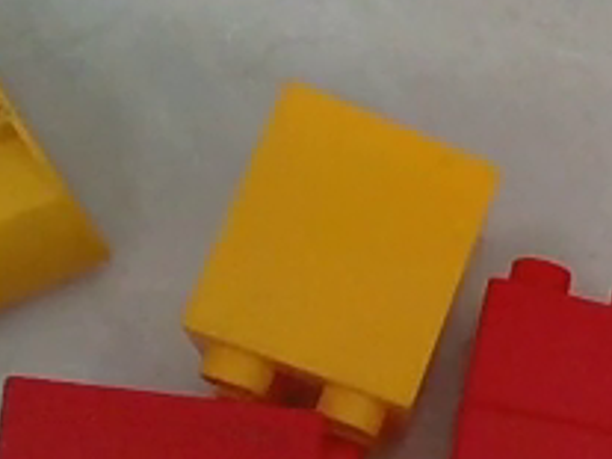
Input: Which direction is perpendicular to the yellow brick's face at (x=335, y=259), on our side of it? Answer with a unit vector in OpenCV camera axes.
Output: x=-0.04, y=-0.30, z=-0.95
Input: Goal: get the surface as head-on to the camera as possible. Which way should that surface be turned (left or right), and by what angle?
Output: Turn it right by 1 degree
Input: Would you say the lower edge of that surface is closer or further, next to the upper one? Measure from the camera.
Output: Closer
